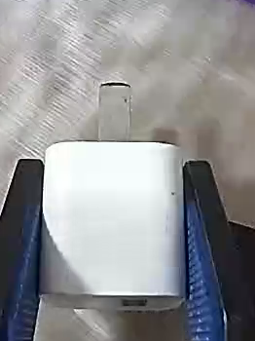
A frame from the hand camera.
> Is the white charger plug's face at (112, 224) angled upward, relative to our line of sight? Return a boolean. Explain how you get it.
Normal (right, down, forward): [-0.07, -0.25, -0.96]
Result: true
